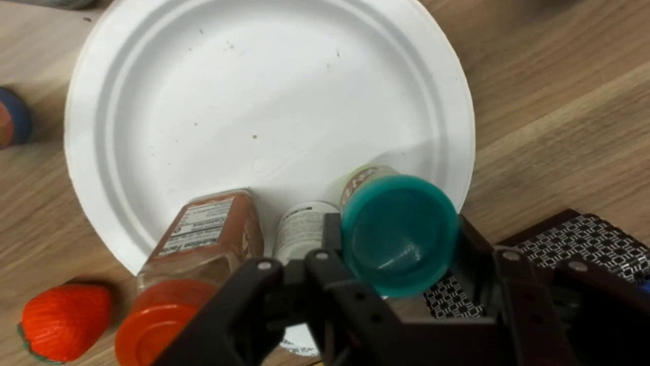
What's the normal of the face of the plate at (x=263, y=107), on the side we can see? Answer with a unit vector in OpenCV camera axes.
(0.06, 0.38, -0.92)
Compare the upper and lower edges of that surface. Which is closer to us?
the upper edge
